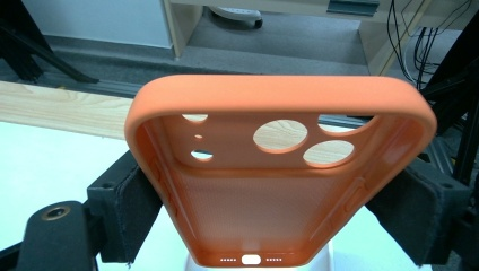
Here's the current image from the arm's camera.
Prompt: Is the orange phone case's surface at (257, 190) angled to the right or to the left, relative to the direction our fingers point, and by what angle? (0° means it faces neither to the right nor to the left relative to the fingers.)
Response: Left by 1°

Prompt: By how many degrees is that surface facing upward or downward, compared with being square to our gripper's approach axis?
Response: Down by 29°

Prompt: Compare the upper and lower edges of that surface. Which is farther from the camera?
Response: Lower

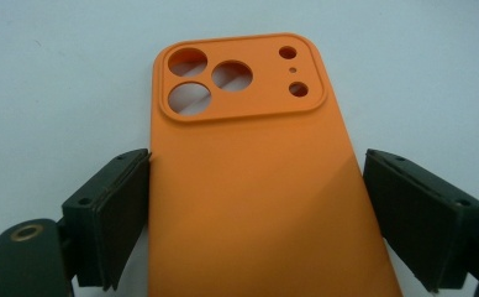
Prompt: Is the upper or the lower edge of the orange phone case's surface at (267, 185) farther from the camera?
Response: Upper

